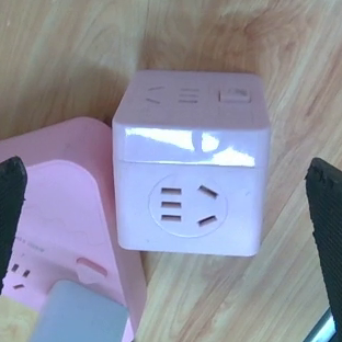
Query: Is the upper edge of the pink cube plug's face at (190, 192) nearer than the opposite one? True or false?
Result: True
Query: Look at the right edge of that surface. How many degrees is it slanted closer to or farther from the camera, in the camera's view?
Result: Closer by 4 deg
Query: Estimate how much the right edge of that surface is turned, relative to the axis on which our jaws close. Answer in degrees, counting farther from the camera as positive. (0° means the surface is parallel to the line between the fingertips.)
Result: -4
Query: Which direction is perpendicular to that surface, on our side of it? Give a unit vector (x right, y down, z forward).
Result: (-0.10, 0.50, -0.86)
